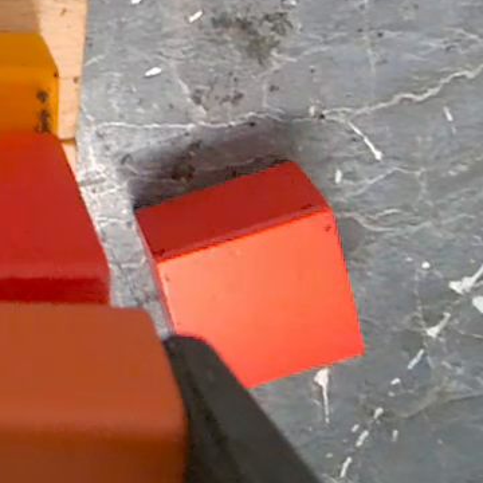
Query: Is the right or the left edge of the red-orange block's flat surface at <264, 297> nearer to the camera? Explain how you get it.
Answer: Normal (right, down, forward): [0.32, 0.55, -0.77]
Result: the left edge
